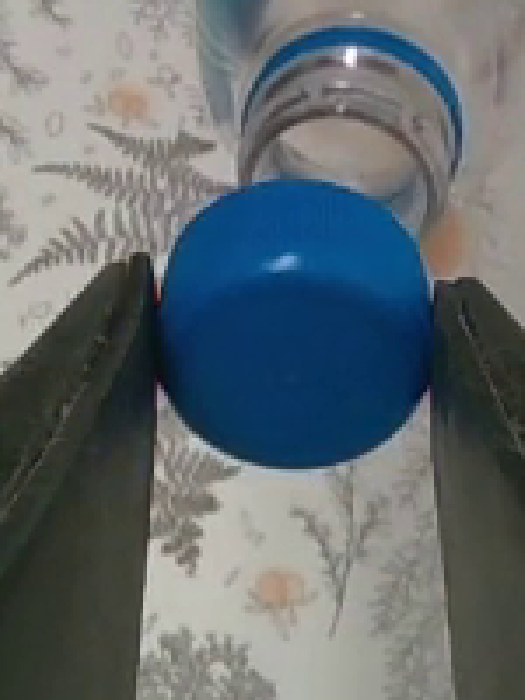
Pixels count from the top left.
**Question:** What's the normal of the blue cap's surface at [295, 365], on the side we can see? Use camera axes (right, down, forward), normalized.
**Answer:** x=-0.01, y=0.59, z=-0.81

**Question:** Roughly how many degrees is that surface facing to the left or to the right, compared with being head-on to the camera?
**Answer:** To the right by 1 deg.

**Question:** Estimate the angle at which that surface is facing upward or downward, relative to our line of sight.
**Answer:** Downward by 37 deg.

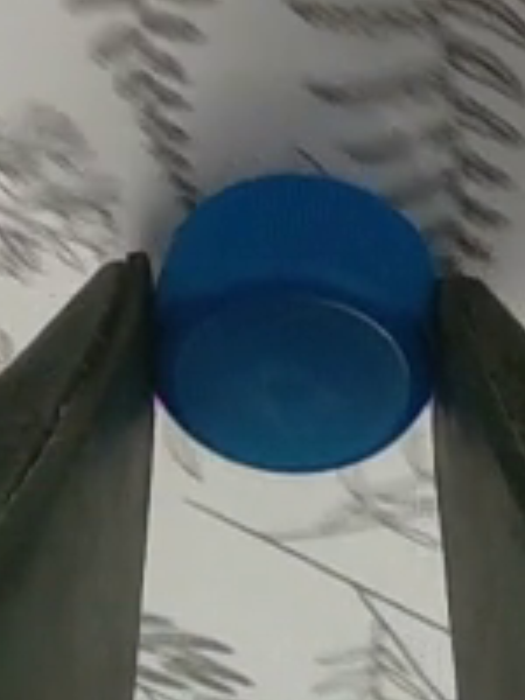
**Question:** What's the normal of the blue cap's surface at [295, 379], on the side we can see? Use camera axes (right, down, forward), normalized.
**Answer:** x=-0.04, y=0.70, z=-0.71

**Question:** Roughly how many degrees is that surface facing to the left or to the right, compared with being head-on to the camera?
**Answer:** To the left by 2 deg.

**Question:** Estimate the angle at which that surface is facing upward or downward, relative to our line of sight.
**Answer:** Downward by 46 deg.

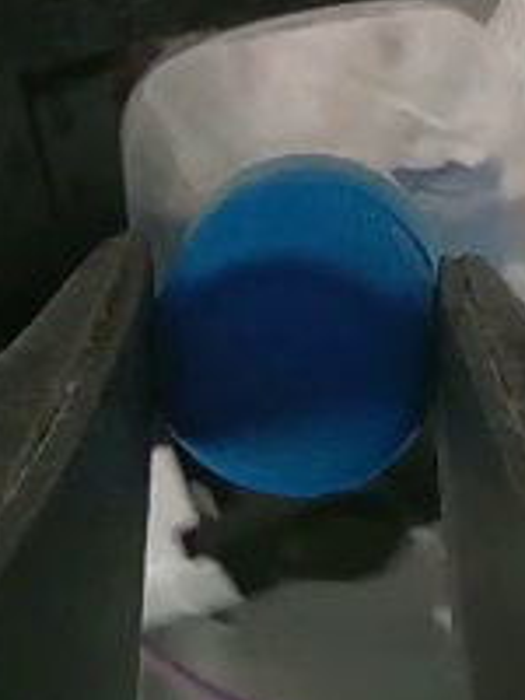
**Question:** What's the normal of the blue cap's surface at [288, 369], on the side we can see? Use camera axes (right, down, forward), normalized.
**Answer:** x=-0.07, y=0.43, z=-0.90

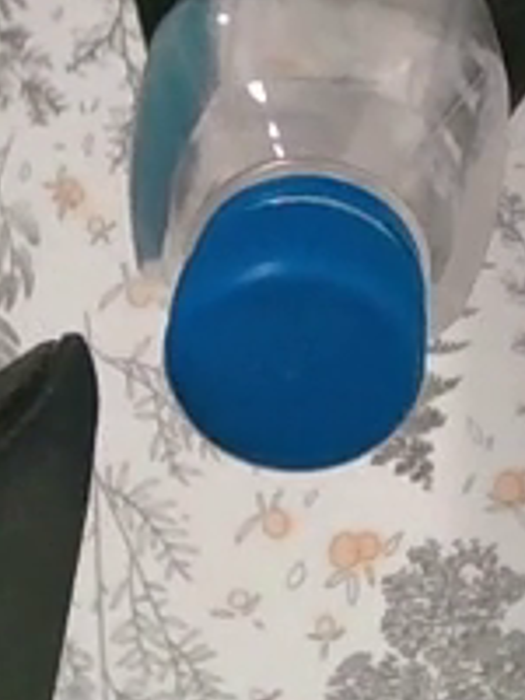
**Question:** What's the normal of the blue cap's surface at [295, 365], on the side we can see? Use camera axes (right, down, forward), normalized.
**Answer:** x=-0.06, y=0.45, z=-0.89

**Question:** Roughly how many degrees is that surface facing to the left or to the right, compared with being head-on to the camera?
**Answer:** To the left by 3 deg.

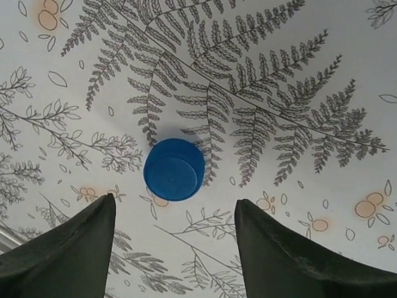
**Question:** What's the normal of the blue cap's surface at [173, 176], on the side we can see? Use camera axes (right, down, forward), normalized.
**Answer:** x=-0.07, y=0.38, z=-0.92

